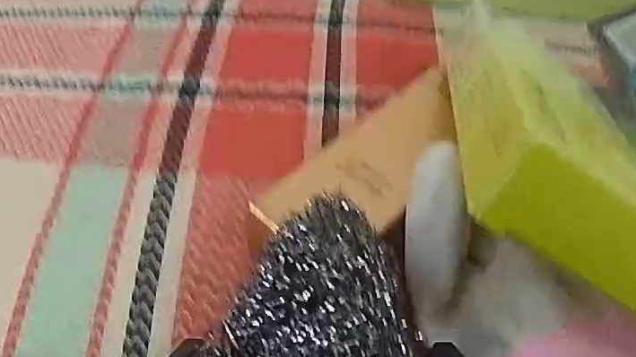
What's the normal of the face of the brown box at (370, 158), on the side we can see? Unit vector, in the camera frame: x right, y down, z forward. [0.02, -0.66, -0.75]
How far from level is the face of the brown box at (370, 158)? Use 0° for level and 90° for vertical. 5 degrees
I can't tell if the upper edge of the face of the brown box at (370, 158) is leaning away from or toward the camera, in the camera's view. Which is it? Away
